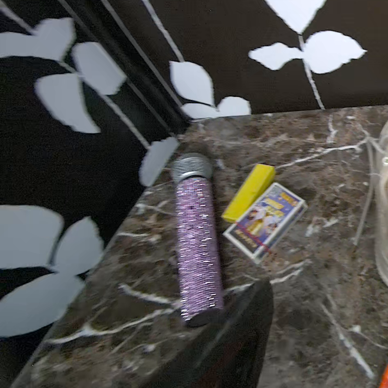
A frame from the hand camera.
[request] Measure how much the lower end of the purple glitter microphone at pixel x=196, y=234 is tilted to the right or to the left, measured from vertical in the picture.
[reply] 5 deg to the right
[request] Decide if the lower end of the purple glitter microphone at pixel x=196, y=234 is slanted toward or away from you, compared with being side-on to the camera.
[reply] Toward me
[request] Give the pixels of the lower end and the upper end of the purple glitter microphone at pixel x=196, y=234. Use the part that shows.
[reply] x=204, y=324 and x=190, y=153
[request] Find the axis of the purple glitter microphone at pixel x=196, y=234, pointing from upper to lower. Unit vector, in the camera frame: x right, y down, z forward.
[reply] (0.09, 0.74, -0.67)
